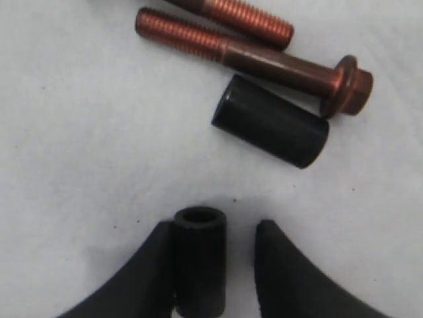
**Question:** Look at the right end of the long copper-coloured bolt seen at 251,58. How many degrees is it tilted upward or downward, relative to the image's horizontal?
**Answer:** downward by 19°

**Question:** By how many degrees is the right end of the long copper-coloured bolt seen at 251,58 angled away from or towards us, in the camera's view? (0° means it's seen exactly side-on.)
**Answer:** away from us by 2°

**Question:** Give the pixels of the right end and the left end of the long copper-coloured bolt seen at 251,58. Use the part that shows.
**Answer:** 367,98 and 136,17

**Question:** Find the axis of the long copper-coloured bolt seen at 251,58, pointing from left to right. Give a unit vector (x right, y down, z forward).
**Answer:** [0.95, 0.32, 0.02]

